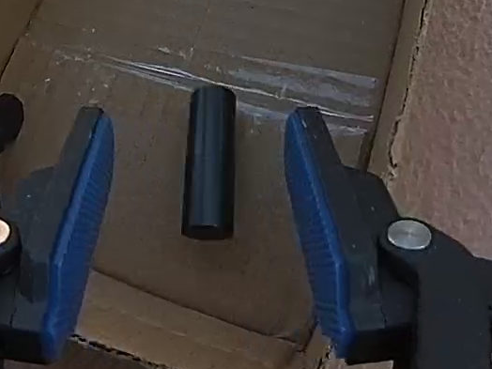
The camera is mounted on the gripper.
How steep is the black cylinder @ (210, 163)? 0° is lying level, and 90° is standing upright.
11 degrees
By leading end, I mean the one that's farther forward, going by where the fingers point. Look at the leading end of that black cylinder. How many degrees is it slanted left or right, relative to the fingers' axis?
2 degrees right
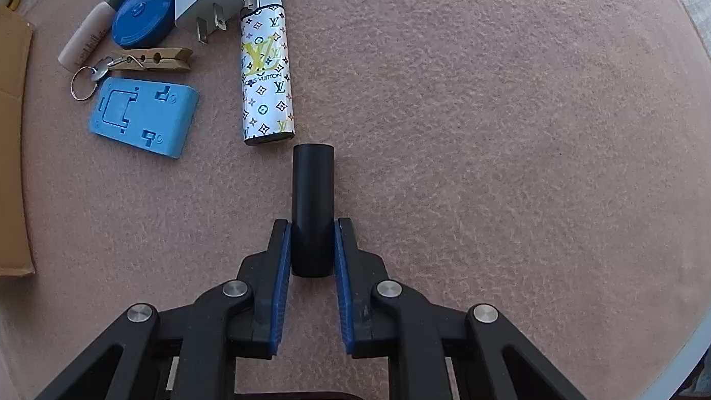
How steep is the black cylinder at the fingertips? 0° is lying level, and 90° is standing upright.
2 degrees
